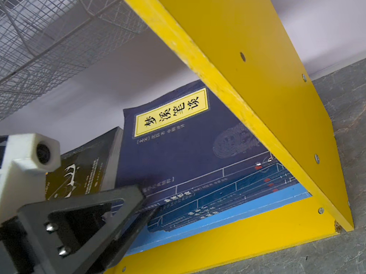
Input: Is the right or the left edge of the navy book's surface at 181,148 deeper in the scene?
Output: left
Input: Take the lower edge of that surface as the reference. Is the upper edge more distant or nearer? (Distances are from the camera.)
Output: more distant
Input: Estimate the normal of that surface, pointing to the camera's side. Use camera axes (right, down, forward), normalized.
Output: (-0.61, -0.46, -0.65)
